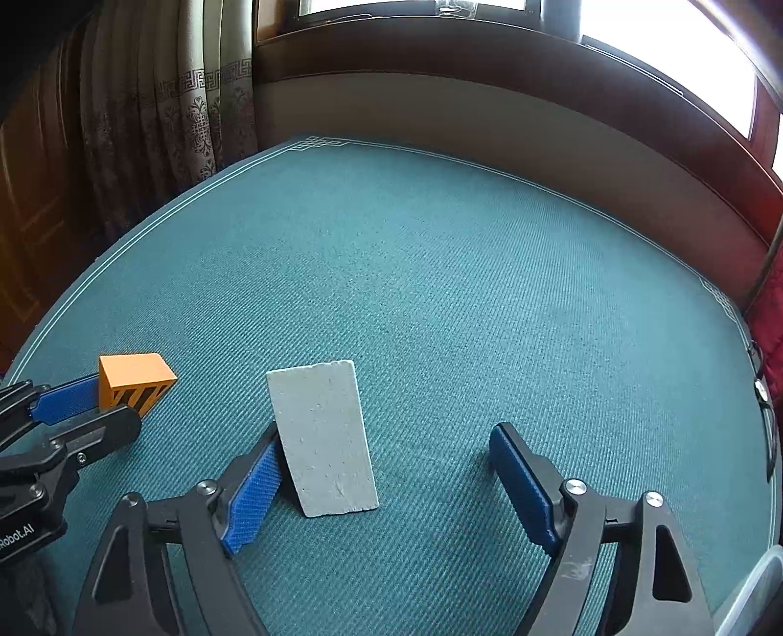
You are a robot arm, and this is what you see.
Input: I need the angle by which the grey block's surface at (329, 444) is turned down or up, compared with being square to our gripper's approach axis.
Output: Up by 13°
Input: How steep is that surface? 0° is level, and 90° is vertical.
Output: 39°
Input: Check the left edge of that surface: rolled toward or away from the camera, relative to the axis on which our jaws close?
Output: Toward the camera
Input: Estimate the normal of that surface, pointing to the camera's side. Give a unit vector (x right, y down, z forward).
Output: x=0.17, y=-0.06, z=-0.98
